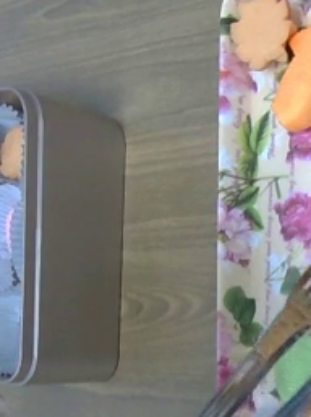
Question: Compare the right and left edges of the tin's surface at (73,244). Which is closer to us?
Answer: Left.

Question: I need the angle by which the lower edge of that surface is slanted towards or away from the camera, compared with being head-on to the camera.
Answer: 0 deg.

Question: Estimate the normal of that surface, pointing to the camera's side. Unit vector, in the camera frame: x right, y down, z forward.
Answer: [0.62, -0.02, -0.79]

